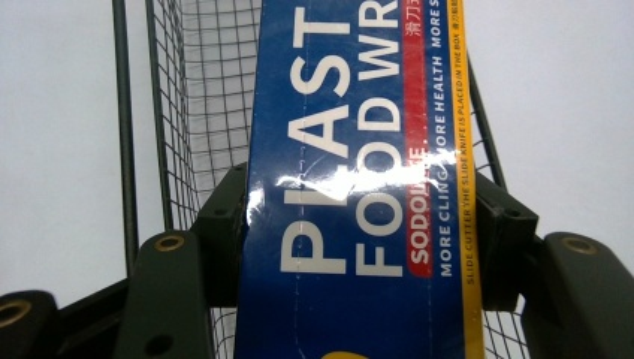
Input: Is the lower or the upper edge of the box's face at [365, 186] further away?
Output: Upper
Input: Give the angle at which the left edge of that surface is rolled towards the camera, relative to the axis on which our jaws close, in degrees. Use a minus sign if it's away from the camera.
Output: -2
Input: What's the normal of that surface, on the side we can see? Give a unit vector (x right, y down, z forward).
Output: x=-0.03, y=-0.23, z=-0.97
